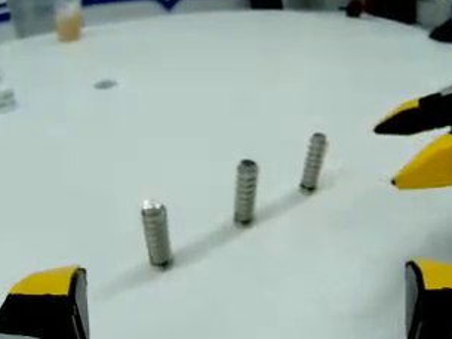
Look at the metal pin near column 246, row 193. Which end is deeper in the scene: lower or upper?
the lower end
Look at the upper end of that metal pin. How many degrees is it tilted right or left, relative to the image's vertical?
5 degrees right
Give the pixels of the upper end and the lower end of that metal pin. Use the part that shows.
column 248, row 160 and column 243, row 225
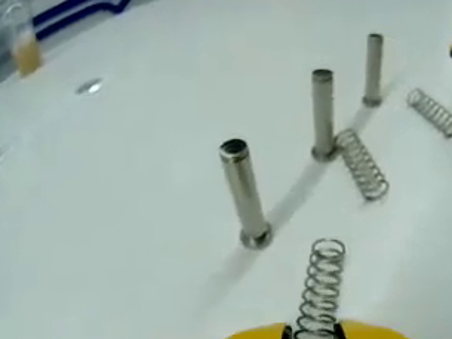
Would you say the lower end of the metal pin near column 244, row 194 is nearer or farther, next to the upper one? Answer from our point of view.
farther
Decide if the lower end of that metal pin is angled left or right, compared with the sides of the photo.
right
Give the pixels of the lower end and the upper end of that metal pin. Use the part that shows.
column 261, row 248 and column 230, row 139
